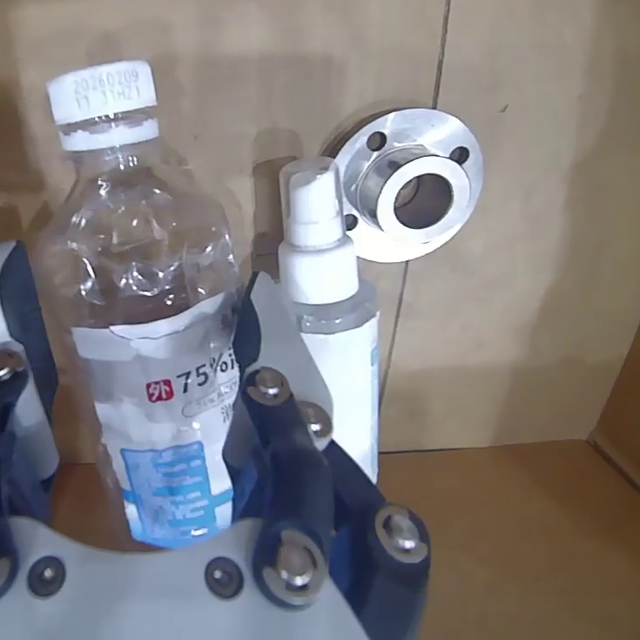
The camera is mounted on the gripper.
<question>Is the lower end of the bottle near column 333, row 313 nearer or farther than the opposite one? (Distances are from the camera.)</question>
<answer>Farther</answer>
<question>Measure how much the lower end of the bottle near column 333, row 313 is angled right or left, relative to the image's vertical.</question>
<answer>Right by 13 degrees</answer>
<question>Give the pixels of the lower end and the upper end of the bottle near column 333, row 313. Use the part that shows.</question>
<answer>column 372, row 481 and column 295, row 161</answer>
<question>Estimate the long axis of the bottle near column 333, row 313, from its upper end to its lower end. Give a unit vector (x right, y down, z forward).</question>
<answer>x=0.20, y=0.89, z=0.42</answer>
